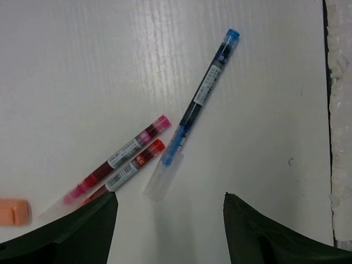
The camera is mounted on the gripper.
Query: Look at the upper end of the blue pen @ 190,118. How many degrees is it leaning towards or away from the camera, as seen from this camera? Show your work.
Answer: Ends: upper 234,30; lower 151,197
Axis, lower to upper (right, down, forward): x=0.44, y=-0.89, z=-0.13
Result: towards the camera by 4°
